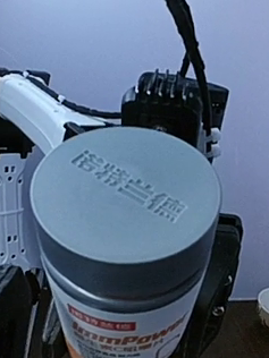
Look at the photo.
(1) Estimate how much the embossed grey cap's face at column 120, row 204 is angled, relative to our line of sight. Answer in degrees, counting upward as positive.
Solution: 35
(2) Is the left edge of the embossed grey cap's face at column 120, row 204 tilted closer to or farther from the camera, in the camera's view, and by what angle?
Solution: Farther by 2°.
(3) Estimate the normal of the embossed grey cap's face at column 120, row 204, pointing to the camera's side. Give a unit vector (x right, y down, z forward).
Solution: (-0.01, -0.62, -0.78)
